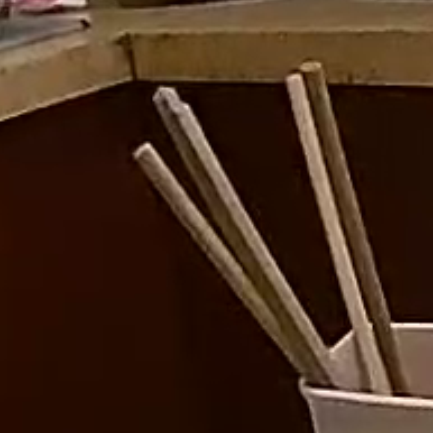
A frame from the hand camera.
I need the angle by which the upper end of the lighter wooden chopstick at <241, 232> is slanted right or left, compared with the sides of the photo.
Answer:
29° left
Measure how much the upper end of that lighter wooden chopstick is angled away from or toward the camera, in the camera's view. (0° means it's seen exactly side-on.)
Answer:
15° toward the camera
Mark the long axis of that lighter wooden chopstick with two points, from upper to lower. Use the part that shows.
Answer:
<162, 85> and <326, 376>
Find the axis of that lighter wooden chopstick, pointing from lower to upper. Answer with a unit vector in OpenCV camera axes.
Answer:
(-0.49, -0.84, -0.23)
